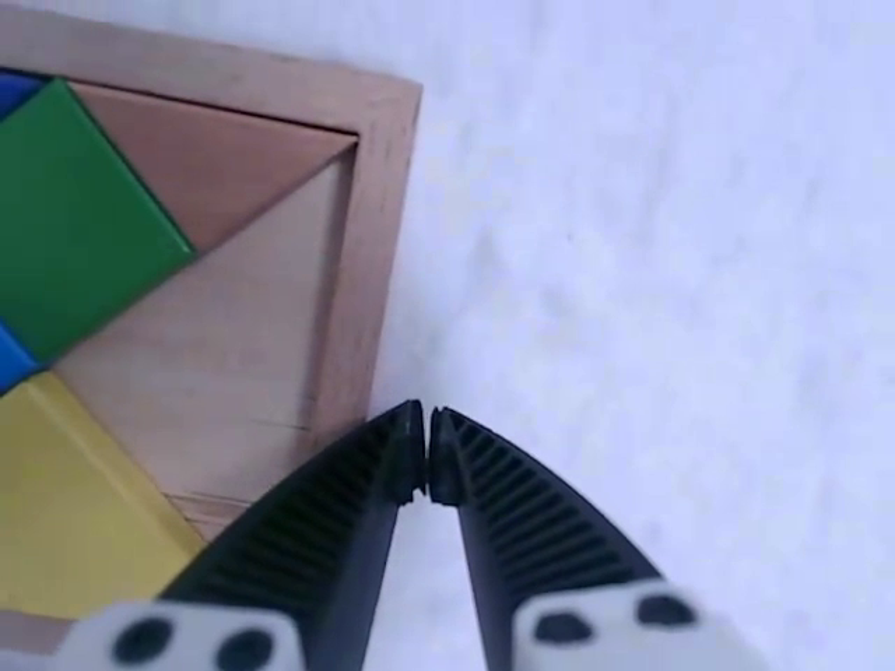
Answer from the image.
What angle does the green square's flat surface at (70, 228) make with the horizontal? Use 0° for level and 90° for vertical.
3°.
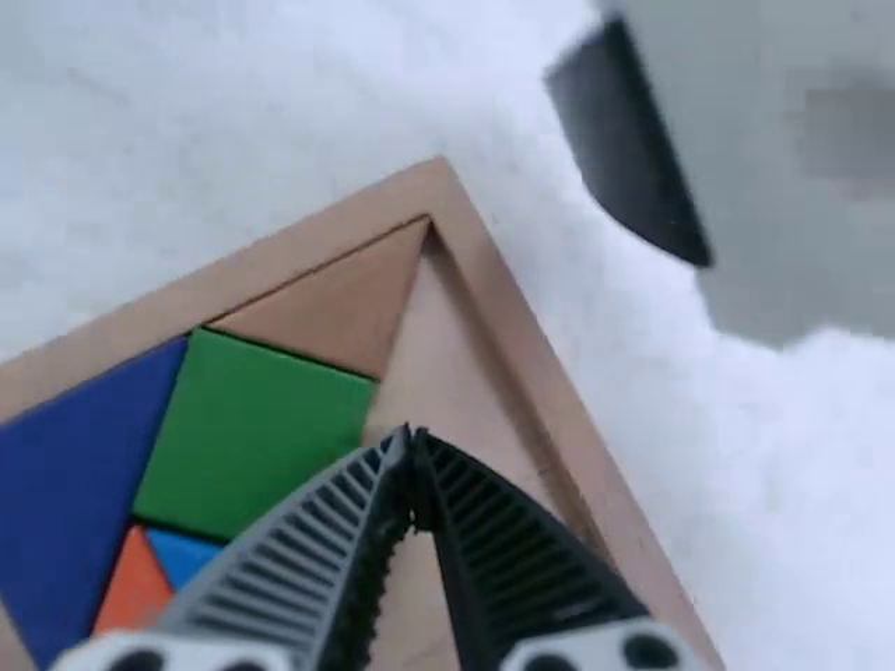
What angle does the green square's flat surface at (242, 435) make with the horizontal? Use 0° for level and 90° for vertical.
2°.
